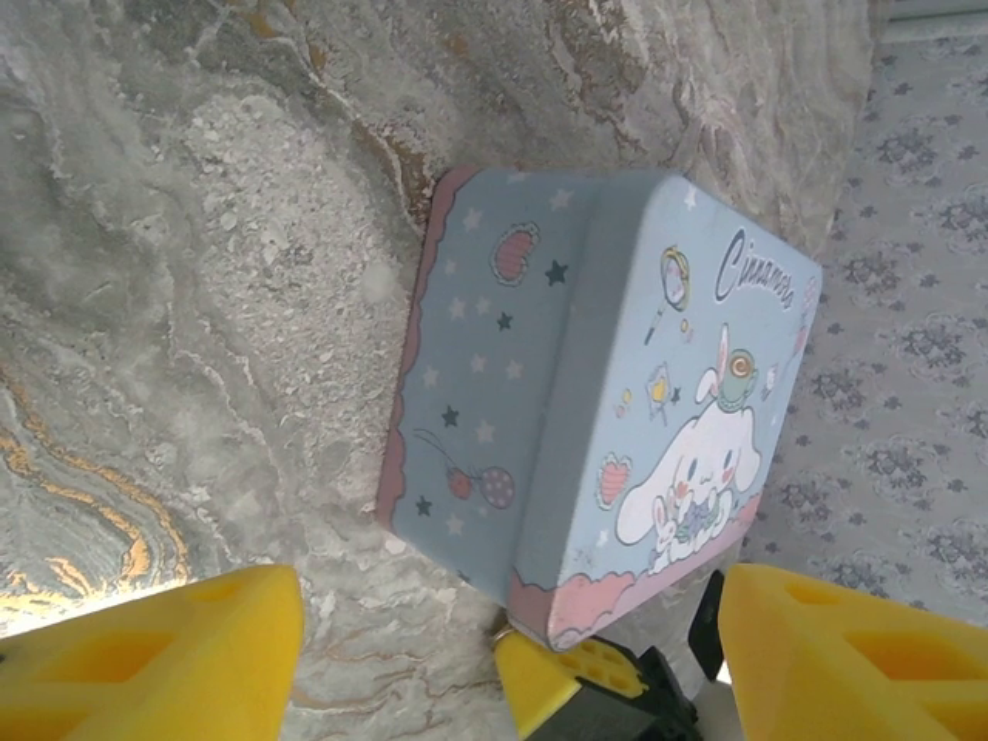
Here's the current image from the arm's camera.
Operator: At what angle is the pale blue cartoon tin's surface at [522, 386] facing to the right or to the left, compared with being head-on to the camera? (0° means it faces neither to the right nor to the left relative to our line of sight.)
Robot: left by 39 degrees
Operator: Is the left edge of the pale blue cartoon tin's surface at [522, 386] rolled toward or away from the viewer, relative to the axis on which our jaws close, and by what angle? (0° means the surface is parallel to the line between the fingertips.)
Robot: away by 40 degrees
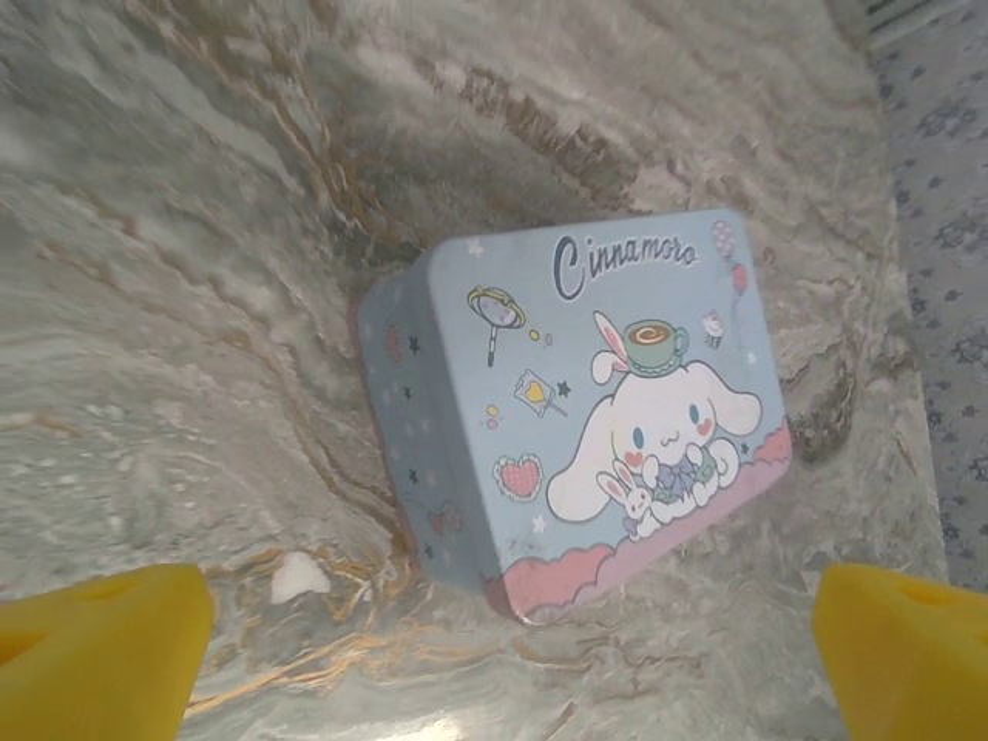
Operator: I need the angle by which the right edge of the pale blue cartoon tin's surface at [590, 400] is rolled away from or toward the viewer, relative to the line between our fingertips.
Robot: away by 35 degrees
